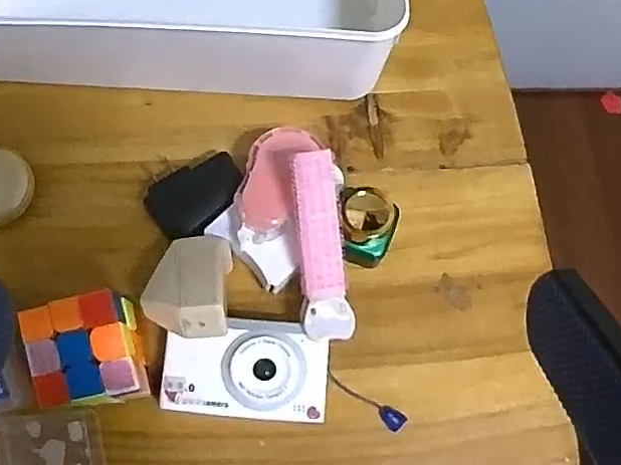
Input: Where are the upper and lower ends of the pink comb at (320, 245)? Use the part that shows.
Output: (310, 150) and (329, 340)
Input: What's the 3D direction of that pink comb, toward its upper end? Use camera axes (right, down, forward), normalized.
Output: (-0.10, -0.99, -0.13)
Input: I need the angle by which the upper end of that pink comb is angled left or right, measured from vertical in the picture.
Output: Left by 6 deg
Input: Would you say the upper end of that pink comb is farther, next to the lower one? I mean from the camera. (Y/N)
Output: N
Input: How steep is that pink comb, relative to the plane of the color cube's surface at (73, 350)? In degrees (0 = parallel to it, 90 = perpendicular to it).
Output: 23 deg
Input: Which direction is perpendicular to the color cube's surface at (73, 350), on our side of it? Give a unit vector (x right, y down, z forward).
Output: (0.03, -0.28, -0.96)
